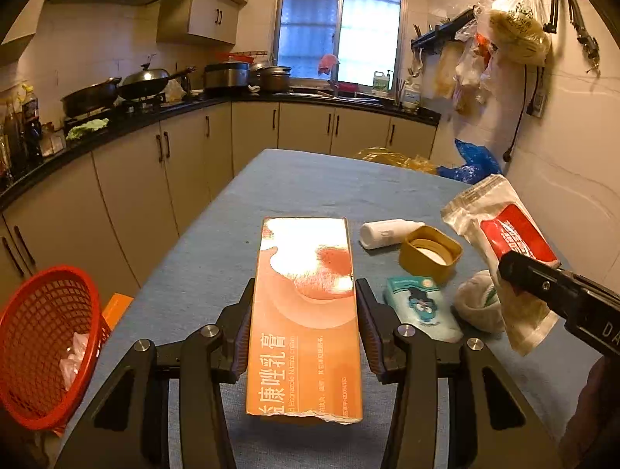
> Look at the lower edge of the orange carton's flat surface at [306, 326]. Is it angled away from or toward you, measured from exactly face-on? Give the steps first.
Normal (right, down, forward): x=0.07, y=-0.64, z=-0.77
Result: Toward.
